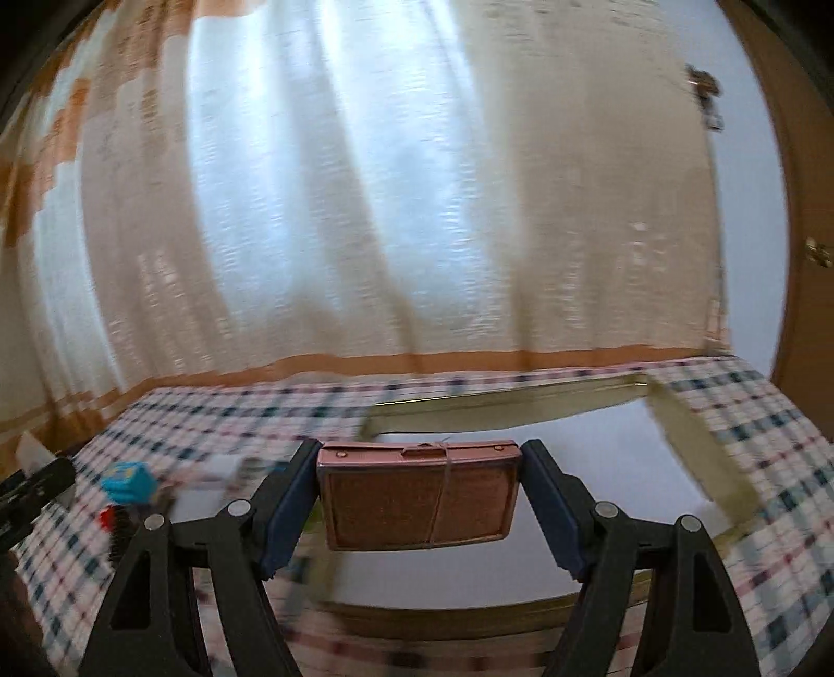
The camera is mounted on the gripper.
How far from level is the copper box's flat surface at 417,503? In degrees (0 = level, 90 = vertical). 70°
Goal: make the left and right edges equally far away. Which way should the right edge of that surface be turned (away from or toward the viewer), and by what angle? Turn it 7° toward the viewer
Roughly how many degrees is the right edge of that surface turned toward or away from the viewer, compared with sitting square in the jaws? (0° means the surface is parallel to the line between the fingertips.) 7° away from the viewer
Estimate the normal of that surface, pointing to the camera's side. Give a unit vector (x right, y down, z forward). (0.11, -0.03, -0.99)
